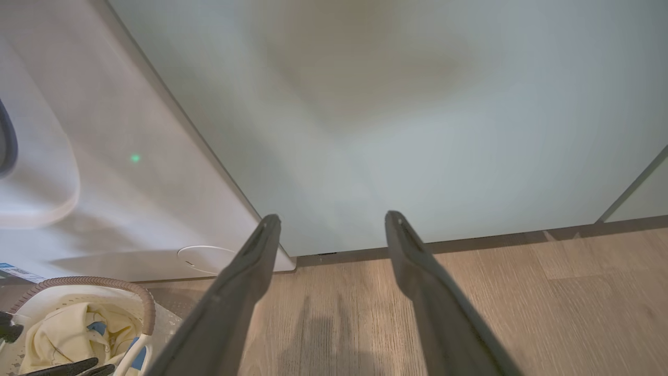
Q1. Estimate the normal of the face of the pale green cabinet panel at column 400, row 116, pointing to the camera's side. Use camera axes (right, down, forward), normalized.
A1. x=0.03, y=0.76, z=-0.65

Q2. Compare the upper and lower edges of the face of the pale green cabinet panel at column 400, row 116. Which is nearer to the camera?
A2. upper

